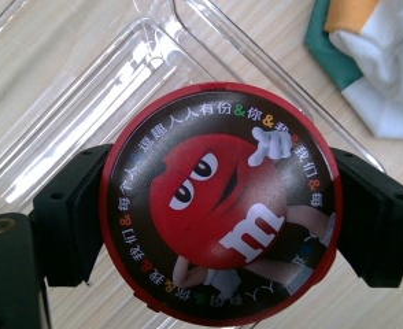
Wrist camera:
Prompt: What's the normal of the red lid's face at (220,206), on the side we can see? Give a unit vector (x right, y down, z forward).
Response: [0.01, 0.05, -1.00]

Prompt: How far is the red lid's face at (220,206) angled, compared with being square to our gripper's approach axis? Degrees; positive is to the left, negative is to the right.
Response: 1

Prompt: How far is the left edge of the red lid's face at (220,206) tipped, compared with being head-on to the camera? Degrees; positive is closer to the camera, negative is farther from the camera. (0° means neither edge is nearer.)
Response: 4

